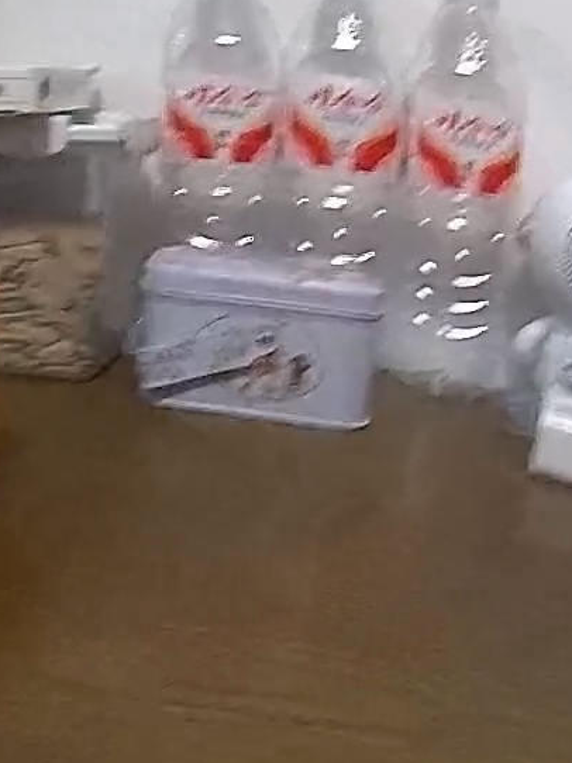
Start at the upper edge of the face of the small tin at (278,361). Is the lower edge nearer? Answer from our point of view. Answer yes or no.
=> No
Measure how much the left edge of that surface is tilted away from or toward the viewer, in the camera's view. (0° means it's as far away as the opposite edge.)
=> 3° toward
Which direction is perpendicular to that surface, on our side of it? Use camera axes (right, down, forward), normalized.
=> [0.06, 0.19, -0.98]
